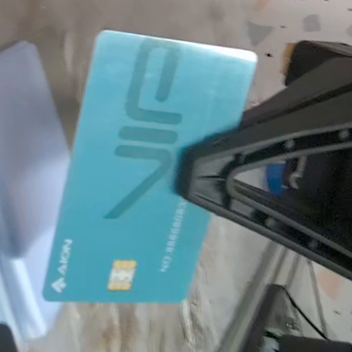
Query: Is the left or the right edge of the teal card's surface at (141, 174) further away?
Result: the right edge
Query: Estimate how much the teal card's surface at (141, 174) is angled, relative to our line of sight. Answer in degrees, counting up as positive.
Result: -28
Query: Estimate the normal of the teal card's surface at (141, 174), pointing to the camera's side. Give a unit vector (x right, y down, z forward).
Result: [0.50, 0.42, -0.76]
